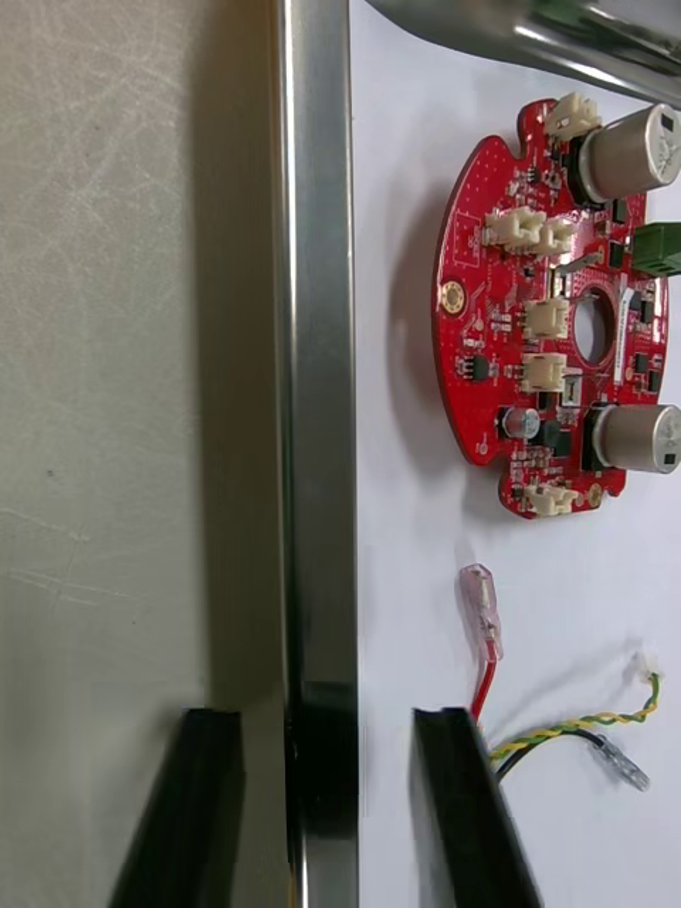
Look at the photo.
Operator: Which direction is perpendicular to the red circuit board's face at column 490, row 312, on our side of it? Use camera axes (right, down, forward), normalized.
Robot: [0.53, 0.07, -0.85]
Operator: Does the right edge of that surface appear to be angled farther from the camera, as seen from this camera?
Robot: yes
